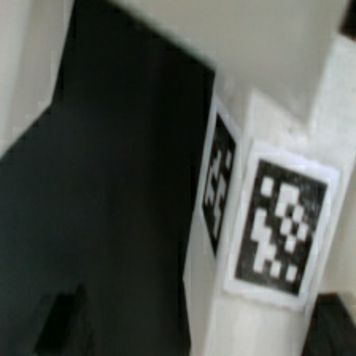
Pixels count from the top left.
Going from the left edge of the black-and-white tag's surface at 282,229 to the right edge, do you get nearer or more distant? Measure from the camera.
more distant
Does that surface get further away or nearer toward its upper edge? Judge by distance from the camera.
nearer
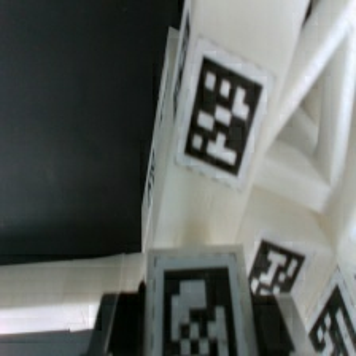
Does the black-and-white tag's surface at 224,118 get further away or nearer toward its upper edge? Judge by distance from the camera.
nearer
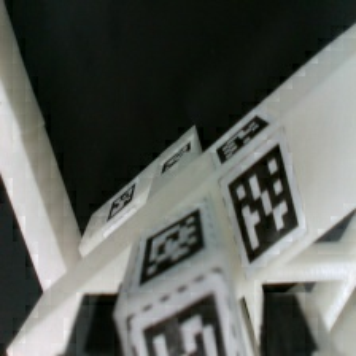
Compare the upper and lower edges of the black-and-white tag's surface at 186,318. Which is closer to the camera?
the upper edge
